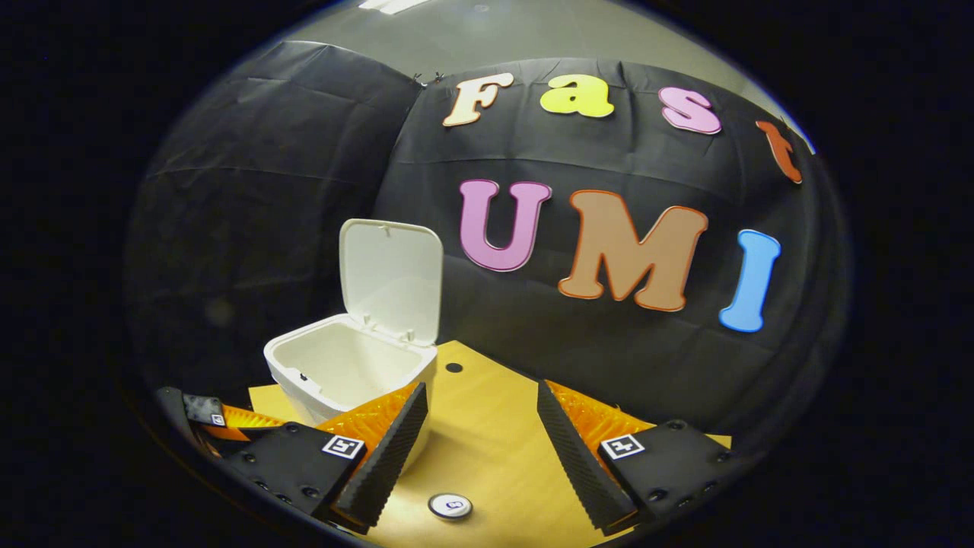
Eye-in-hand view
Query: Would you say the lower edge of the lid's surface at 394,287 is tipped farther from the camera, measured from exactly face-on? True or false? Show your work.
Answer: Normal (right, down, forward): [-0.32, 0.17, -0.93]
Result: true
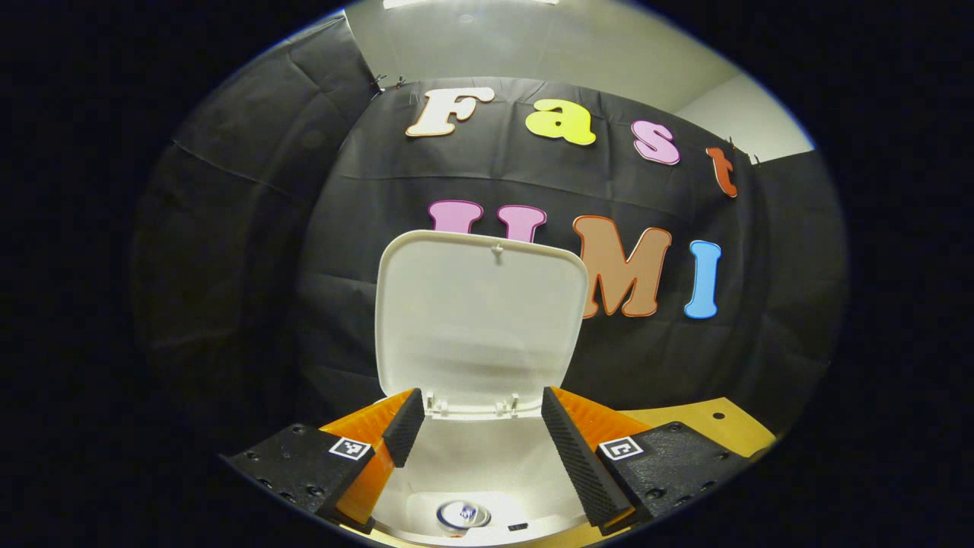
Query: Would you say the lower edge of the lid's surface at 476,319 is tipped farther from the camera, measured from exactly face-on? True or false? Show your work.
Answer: Normal (right, down, forward): [0.19, 0.16, -0.97]
Result: true
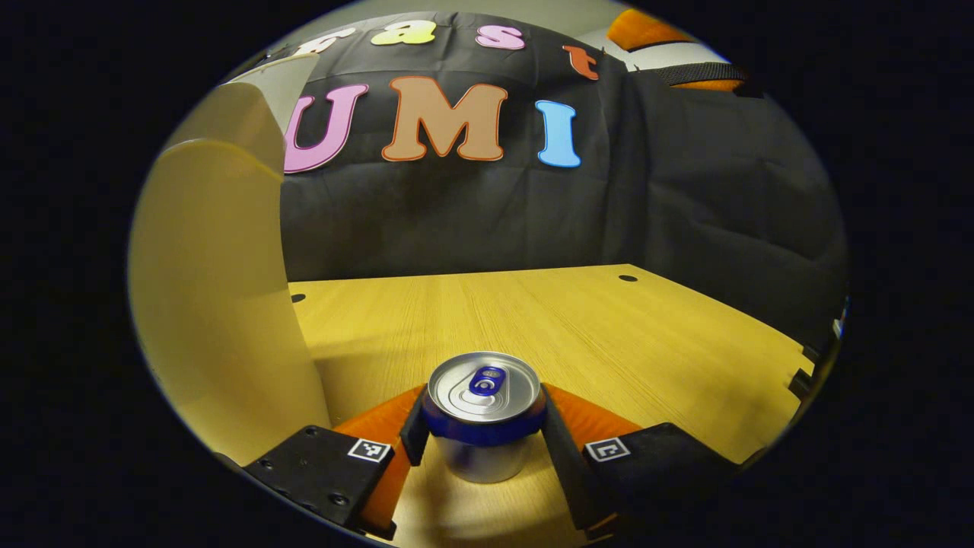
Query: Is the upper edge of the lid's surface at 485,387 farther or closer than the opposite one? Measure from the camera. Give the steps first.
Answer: Normal (right, down, forward): [0.00, -0.88, -0.48]
Result: farther
